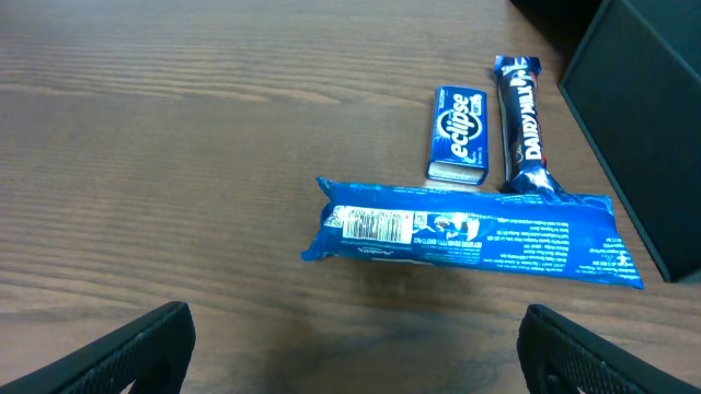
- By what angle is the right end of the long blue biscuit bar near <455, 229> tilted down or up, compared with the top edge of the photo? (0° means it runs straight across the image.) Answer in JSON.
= {"direction": "down", "degrees": 6}
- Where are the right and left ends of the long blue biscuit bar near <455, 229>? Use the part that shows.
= <644, 247> and <306, 214>
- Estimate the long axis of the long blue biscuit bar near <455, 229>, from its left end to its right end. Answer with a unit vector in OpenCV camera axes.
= x=0.99, y=0.09, z=-0.05
